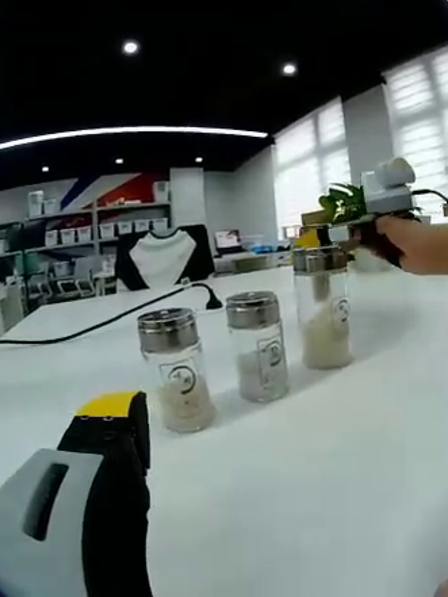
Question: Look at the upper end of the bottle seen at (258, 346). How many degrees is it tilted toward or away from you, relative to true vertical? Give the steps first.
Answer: Ends: upper (250, 291); lower (267, 401)
Axis, lower to upper (right, down, forward): x=-0.13, y=-0.99, z=-0.10
Up: x=-0.13, y=-0.98, z=-0.17
Result: 4° away from me

